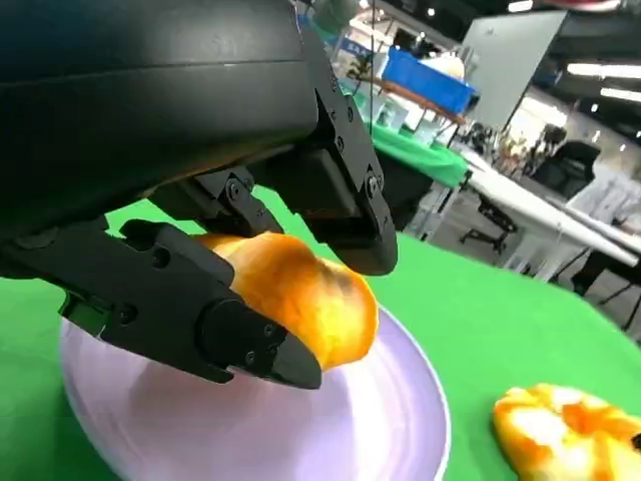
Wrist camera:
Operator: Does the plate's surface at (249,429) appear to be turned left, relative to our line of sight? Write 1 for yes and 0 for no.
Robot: 0
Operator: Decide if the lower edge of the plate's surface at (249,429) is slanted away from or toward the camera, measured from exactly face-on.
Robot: toward the camera
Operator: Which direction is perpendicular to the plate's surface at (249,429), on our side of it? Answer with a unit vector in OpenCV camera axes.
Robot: x=0.40, y=-0.84, z=-0.37
